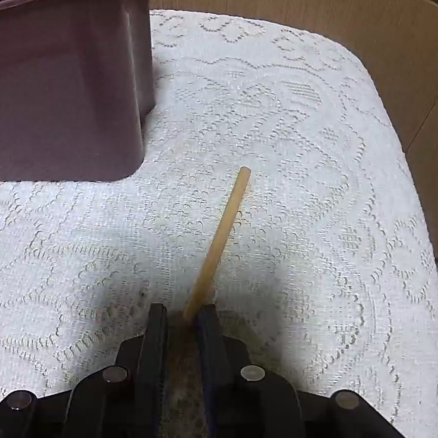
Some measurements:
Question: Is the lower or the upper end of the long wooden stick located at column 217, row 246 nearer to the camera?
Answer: The lower end

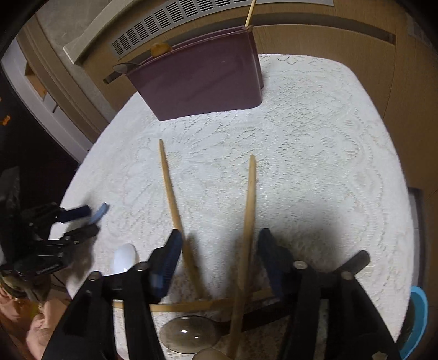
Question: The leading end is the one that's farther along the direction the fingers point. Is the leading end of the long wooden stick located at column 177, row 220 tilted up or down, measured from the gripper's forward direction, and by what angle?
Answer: 37° up

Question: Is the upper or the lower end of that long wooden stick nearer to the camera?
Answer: The lower end

